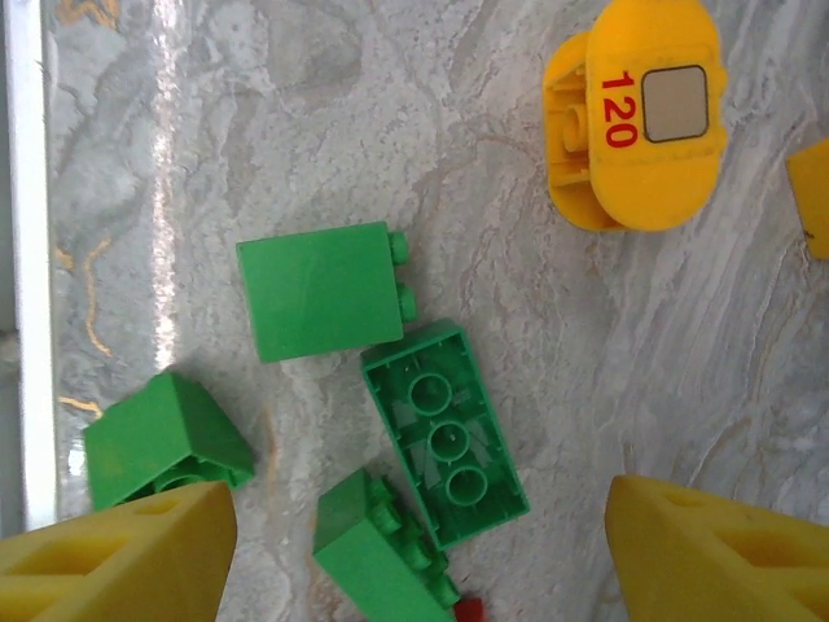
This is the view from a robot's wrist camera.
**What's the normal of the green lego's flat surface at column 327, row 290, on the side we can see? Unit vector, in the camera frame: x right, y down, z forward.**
x=0.13, y=0.15, z=-0.98

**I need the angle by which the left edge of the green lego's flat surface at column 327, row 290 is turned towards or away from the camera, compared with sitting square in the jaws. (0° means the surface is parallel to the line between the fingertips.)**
8 degrees towards

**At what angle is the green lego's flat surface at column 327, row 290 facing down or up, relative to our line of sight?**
7 degrees down

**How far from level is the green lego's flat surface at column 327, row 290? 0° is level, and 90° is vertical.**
0 degrees

